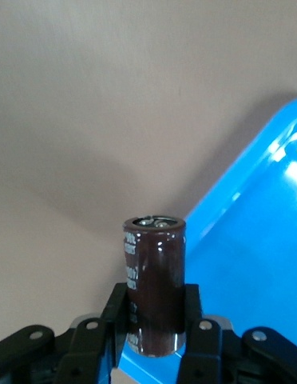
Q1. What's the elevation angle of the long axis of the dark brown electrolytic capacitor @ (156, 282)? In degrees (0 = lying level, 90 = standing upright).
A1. 0°

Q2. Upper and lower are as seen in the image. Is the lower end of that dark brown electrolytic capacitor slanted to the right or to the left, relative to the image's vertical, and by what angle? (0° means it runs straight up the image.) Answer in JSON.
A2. {"direction": "right", "degrees": 3}

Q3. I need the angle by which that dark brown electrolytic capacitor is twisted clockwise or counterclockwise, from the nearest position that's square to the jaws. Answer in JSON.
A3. {"direction": "CCW", "degrees": 1}

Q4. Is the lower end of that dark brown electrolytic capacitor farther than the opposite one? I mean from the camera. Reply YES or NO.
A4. YES

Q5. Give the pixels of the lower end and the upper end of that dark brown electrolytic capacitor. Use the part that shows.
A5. (161, 357) and (152, 215)

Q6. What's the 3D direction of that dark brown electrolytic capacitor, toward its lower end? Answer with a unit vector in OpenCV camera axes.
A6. x=0.06, y=0.98, z=0.16

